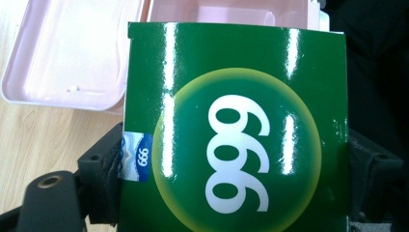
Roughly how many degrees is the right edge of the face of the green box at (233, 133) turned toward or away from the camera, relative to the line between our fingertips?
1 degree toward
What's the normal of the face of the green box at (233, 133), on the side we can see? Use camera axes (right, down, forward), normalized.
x=-0.02, y=-0.07, z=-1.00
